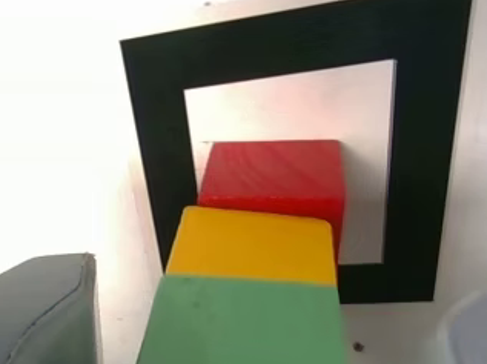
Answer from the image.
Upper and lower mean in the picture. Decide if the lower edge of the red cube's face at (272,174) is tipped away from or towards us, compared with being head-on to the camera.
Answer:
Towards us.
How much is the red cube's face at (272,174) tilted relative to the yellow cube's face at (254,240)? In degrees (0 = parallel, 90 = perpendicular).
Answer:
5 deg.
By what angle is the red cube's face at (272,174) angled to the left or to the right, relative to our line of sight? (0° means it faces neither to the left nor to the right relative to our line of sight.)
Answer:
3 deg to the right.
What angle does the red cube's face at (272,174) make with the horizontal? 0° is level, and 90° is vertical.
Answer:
88 deg.
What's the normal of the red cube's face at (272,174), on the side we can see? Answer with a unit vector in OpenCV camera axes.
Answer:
(0.00, -0.89, -0.46)
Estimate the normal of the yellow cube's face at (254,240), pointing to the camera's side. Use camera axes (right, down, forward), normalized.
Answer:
(0.04, -0.92, -0.39)
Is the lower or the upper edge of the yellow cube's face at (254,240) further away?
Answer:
The upper edge.
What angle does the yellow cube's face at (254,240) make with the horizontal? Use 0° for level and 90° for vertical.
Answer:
87 deg.
